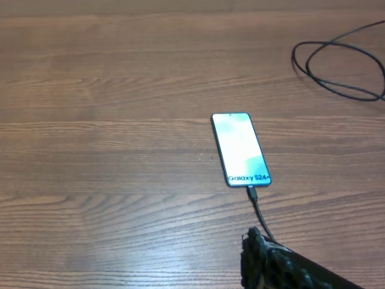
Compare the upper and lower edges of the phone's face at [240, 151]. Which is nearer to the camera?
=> Lower.
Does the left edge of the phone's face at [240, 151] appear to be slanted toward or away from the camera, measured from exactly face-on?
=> Toward.
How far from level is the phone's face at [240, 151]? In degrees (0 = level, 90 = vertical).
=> 1 degree.
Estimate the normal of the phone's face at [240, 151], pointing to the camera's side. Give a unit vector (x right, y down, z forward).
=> (0.20, -0.56, -0.81)
